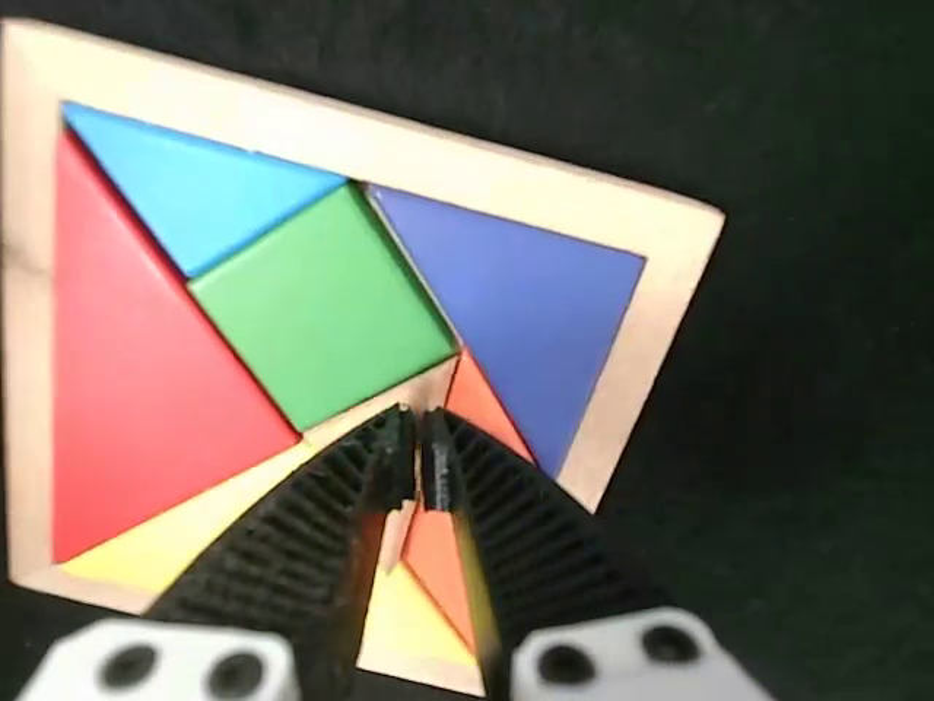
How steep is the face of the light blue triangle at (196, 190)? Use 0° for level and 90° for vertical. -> 0 degrees
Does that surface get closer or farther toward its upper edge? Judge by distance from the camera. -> closer
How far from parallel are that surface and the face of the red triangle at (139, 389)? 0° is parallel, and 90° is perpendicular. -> 1 degree
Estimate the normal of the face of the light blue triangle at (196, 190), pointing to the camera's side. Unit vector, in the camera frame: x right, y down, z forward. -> (-0.05, 0.38, -0.92)
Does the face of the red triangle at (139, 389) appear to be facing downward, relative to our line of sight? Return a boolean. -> true
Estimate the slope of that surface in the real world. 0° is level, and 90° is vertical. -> 1 degree
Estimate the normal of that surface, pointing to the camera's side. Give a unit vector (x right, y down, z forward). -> (-0.05, 0.39, -0.92)
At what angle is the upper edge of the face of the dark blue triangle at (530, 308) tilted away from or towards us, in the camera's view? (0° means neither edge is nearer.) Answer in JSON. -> {"direction": "towards", "degrees": 21}
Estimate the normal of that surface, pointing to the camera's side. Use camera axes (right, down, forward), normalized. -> (-0.04, 0.41, -0.91)
